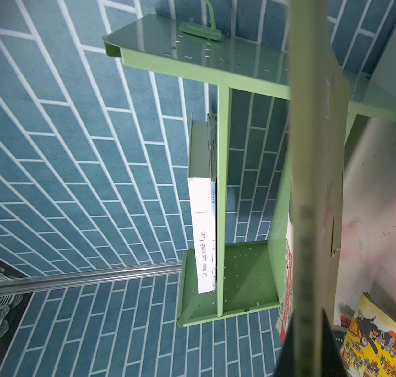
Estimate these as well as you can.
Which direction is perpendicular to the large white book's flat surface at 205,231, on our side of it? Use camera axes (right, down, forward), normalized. x=-0.01, y=0.63, z=-0.77
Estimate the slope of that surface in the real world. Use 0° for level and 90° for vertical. 88°.
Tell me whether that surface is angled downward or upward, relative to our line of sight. Down.
